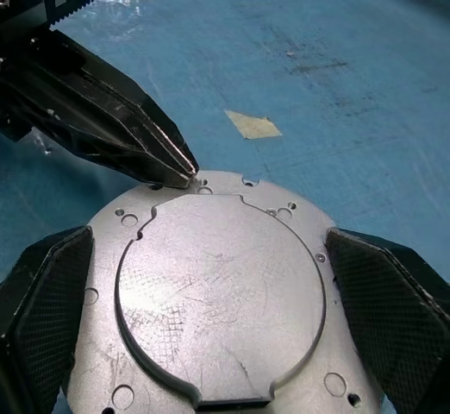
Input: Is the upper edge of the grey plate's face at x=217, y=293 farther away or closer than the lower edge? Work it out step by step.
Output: Normal (right, down, forward): (0.15, -0.63, -0.76)
Result: Farther away.
